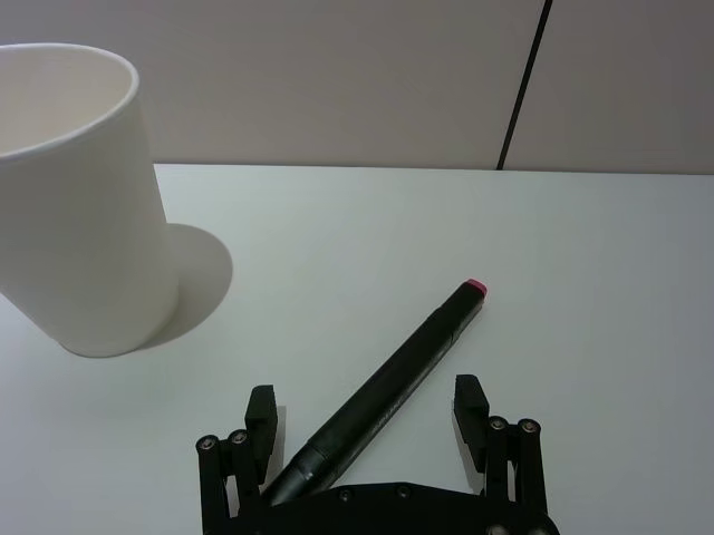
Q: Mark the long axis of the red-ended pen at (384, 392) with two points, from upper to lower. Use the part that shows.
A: (481, 283) and (276, 512)
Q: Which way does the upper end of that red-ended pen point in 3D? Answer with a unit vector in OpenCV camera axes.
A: [0.64, -0.52, 0.56]
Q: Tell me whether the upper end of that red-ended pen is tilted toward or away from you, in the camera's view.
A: Away.
